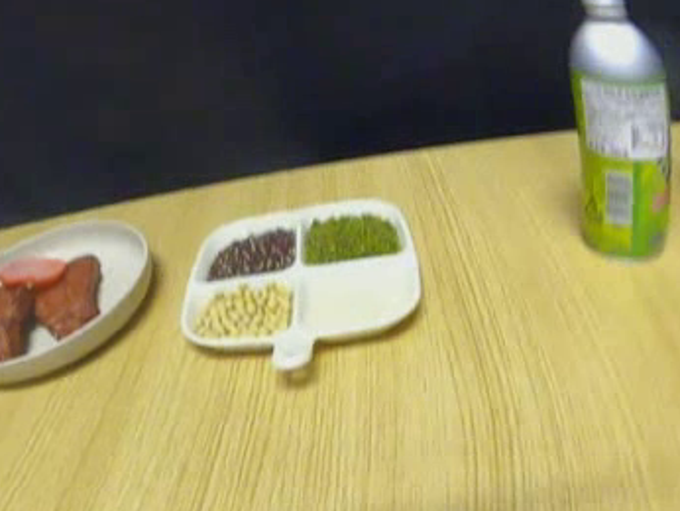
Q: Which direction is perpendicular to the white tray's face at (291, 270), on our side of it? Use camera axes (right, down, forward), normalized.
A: [-0.22, -0.80, -0.56]
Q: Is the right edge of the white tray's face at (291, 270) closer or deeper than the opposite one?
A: Closer.
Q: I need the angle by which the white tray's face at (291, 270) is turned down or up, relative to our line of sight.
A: 54 deg up.
